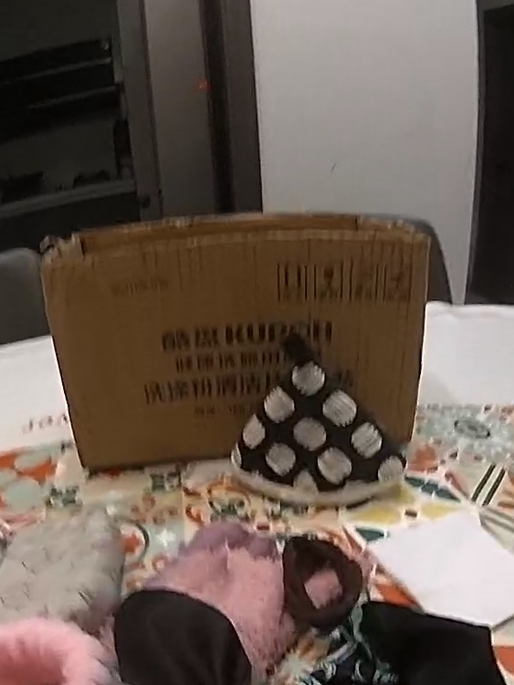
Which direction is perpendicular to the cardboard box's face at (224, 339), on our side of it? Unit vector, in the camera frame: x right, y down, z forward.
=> [0.10, 0.33, -0.94]
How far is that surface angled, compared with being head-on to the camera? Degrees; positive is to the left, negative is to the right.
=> -3
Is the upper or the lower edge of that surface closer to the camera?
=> the upper edge
